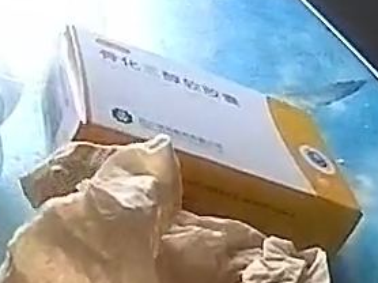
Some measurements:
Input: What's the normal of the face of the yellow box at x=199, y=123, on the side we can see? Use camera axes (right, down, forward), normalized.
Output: x=0.46, y=-0.78, z=-0.44
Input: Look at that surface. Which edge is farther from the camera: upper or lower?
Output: Upper.
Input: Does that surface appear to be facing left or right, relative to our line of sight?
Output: Right.
